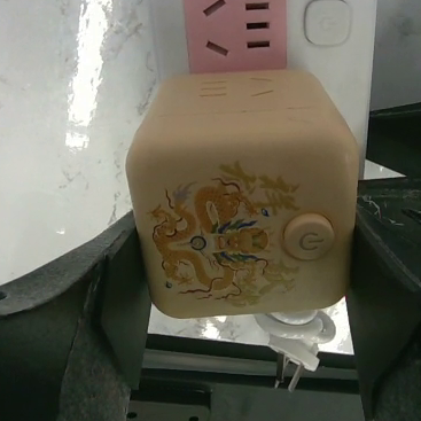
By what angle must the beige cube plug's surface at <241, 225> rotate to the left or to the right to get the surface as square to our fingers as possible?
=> Turn it 4° left
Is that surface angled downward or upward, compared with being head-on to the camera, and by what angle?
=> 33° down
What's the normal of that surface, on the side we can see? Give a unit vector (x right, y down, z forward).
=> x=-0.02, y=0.52, z=-0.86
